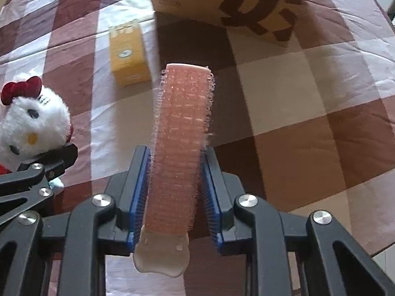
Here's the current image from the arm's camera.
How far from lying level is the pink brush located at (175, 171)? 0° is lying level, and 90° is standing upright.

19°

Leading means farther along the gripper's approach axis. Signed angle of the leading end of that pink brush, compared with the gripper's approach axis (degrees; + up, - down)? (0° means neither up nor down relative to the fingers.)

69

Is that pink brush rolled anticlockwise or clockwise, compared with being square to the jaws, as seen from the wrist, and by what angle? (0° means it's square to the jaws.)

clockwise by 8°

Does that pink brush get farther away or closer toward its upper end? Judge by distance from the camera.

closer

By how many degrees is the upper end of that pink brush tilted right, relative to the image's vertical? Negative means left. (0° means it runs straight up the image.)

8

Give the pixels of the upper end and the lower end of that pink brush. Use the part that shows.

(190, 65) and (159, 275)

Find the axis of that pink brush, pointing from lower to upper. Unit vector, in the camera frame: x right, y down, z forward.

[0.14, -0.98, -0.12]

